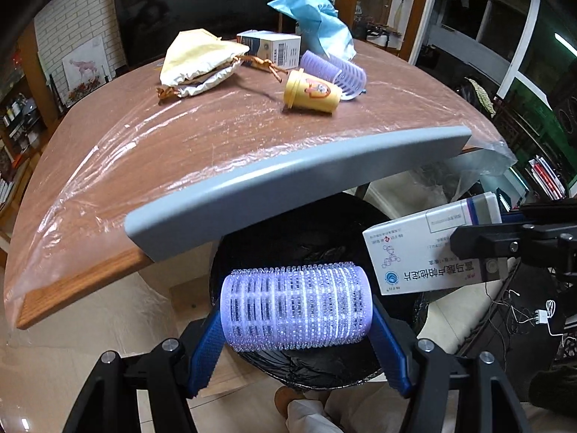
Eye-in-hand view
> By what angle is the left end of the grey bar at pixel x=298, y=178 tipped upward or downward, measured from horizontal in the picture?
Down by 18°
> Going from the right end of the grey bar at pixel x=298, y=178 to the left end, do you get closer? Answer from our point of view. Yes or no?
Yes
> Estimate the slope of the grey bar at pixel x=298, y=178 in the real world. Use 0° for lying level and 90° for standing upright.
3°
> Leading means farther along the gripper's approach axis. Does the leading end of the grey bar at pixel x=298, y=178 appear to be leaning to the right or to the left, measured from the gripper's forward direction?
Right
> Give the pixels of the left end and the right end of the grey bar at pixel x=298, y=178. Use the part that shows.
x=132, y=248 and x=472, y=135
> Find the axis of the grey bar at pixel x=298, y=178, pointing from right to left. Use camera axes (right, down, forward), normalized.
(-0.90, 0.36, -0.24)
